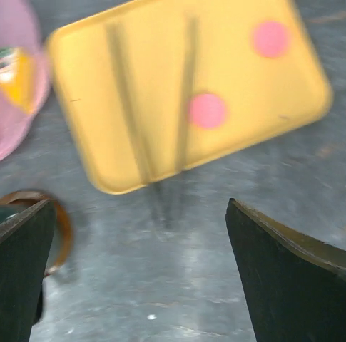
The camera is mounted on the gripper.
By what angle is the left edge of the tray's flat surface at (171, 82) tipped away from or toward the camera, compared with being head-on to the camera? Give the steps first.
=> Normal (right, down, forward): (0.08, -0.07, -0.99)
Result: Toward the camera by 4 degrees
